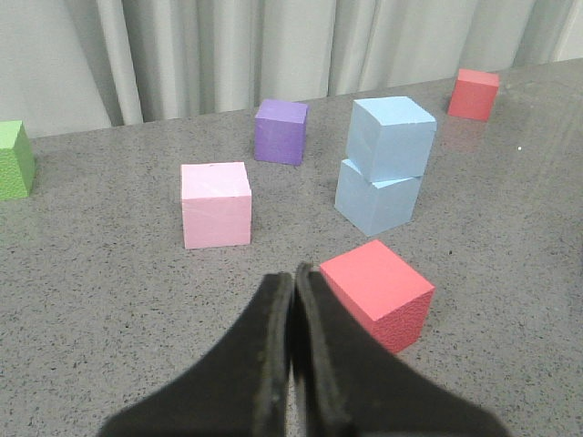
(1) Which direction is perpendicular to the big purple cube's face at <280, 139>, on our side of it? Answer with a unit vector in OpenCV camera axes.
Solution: x=-0.16, y=0.60, z=-0.78
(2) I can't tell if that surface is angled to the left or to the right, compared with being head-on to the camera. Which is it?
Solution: left
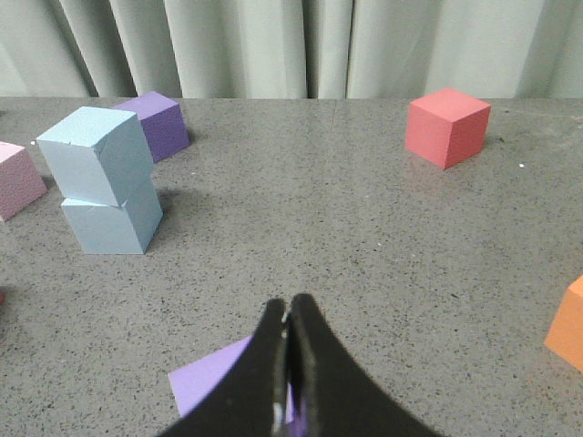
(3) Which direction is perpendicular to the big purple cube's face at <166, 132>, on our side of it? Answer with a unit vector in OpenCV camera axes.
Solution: x=0.73, y=0.41, z=-0.55
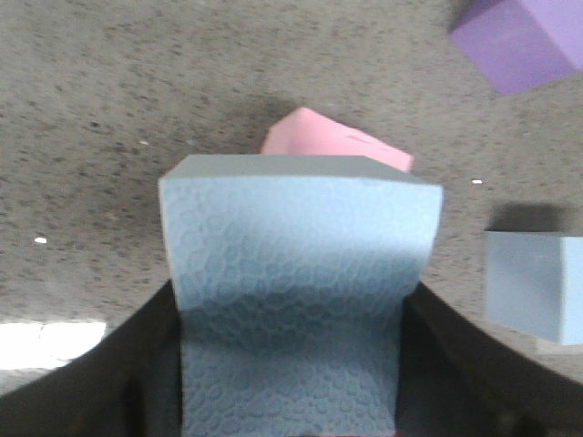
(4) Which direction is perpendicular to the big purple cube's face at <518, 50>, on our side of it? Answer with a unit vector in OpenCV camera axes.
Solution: x=-0.63, y=0.75, z=-0.18
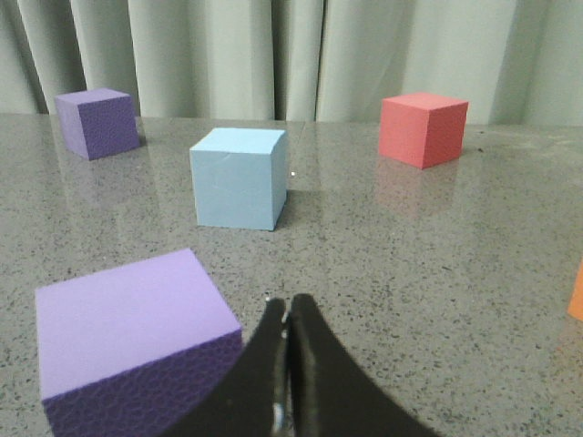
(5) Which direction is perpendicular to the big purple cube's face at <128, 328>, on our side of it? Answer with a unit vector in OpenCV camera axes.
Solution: x=0.00, y=-0.89, z=-0.46
